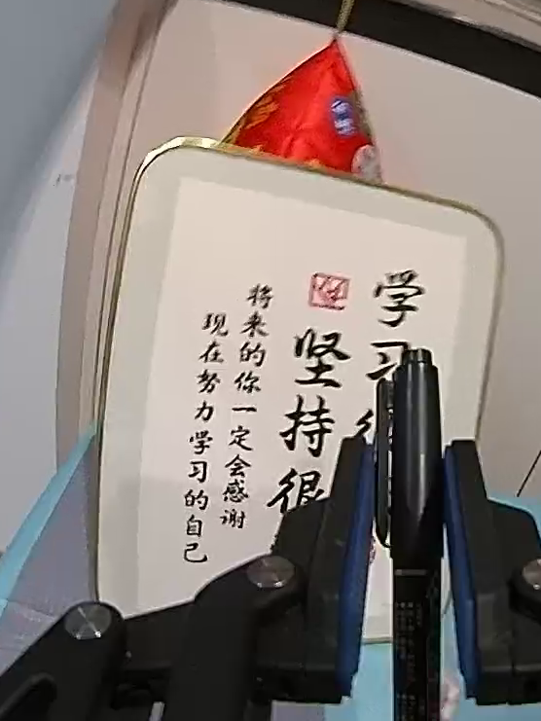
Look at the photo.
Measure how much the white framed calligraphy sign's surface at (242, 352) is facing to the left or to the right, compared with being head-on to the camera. 10° right
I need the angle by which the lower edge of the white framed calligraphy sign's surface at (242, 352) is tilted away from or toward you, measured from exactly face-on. 5° away
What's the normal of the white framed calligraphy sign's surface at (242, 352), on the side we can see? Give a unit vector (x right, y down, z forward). [0.21, 0.09, -0.97]
